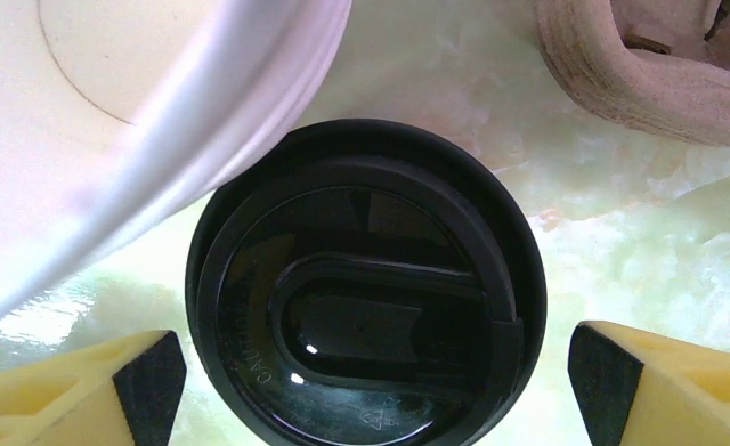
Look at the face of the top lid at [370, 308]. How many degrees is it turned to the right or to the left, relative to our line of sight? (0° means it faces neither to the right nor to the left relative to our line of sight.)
To the left by 5 degrees.
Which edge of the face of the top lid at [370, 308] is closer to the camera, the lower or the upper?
The upper edge.
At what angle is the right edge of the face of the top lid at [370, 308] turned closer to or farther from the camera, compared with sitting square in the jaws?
Closer to the camera by 5 degrees.
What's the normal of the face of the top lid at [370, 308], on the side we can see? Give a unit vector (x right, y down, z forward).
(-0.10, 0.23, -0.97)
